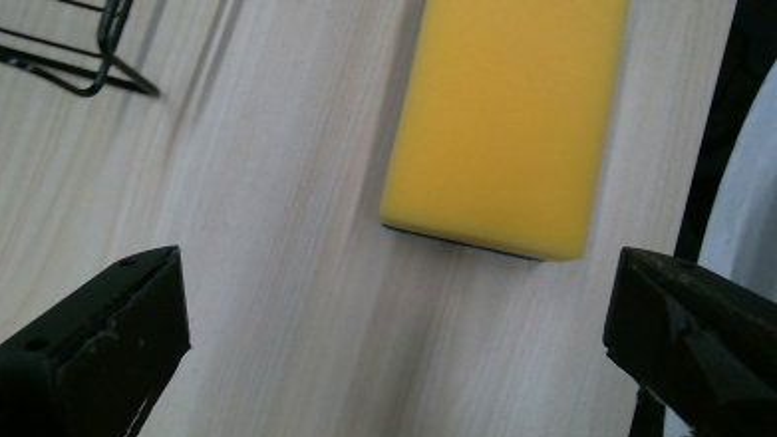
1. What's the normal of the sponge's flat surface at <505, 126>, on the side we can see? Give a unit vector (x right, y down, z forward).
[0.00, -0.13, -0.99]
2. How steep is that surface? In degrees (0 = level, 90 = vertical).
2 degrees
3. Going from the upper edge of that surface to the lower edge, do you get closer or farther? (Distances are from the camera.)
closer
